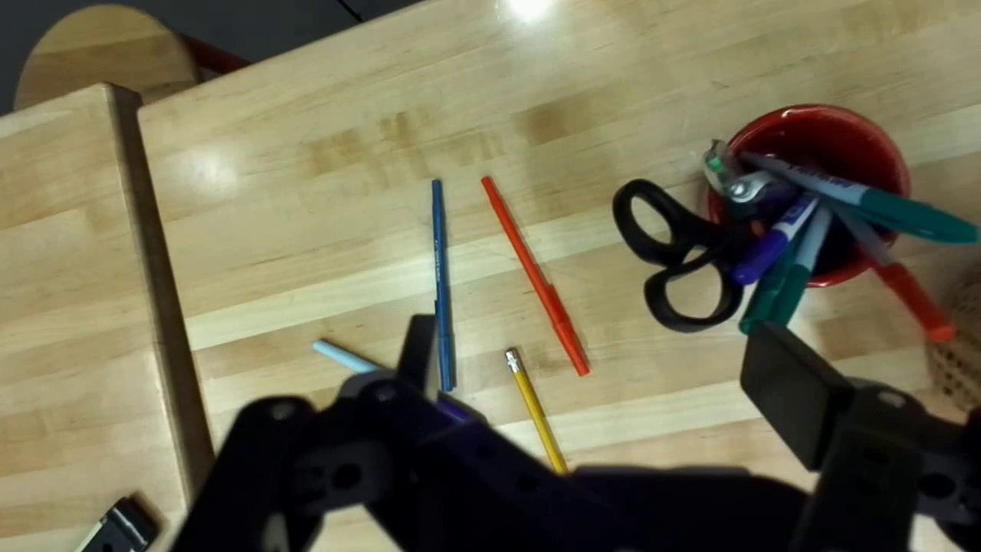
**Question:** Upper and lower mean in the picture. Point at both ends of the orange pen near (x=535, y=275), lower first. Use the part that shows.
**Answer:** (x=588, y=373) and (x=482, y=177)

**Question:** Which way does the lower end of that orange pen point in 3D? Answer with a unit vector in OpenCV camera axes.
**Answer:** (0.47, 0.88, -0.08)

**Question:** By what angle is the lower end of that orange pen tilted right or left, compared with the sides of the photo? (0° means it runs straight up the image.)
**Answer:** 28° right

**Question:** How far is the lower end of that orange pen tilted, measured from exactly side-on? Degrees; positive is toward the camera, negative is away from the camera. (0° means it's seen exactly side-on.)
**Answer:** 2

